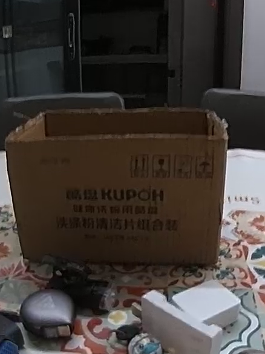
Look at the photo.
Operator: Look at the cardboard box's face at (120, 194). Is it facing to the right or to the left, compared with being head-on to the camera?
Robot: To the left.
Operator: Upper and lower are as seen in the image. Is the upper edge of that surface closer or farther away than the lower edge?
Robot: Closer.
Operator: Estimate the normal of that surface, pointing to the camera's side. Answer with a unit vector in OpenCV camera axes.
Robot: (-0.13, 0.38, -0.92)
